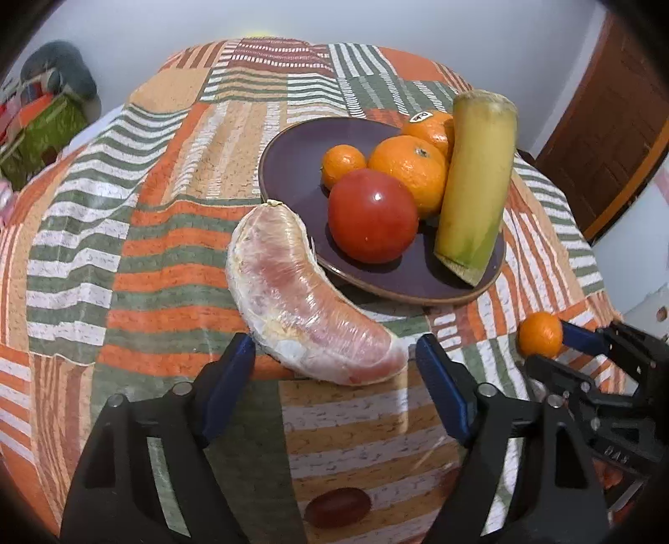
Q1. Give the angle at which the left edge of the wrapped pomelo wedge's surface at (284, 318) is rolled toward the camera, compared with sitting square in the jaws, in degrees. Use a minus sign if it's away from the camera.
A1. 1

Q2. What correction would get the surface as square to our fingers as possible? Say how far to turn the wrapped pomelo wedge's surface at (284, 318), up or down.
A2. Turn it down by 27 deg

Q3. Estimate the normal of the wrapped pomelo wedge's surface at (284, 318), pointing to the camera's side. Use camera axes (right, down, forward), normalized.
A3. x=0.03, y=-0.19, z=-0.98

